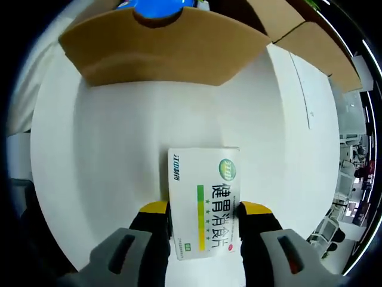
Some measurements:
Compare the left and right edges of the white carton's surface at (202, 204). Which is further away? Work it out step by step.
Normal (right, down, forward): [0.08, -0.22, -0.97]
Result: Right

